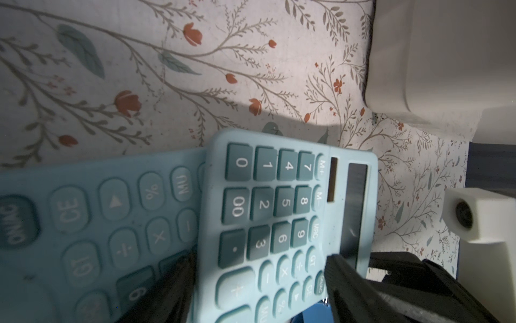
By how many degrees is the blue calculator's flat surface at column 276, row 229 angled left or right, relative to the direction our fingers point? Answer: right by 32°
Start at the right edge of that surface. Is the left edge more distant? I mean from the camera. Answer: no
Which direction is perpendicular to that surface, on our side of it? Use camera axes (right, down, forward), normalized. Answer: (0.49, 0.06, -0.87)
